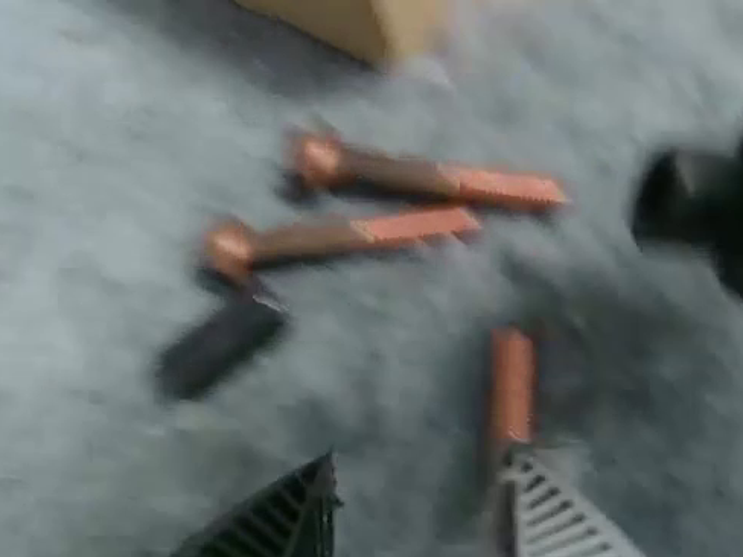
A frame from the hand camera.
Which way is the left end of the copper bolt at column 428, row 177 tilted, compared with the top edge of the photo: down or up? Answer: up
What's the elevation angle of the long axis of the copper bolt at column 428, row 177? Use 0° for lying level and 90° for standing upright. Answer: 5 degrees
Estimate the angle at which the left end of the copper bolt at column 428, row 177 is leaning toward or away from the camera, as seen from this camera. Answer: away by 17 degrees
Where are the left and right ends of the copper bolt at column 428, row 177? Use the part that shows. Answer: column 290, row 156 and column 569, row 199
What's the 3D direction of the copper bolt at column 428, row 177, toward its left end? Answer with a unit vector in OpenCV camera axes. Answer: (-0.92, -0.19, 0.34)
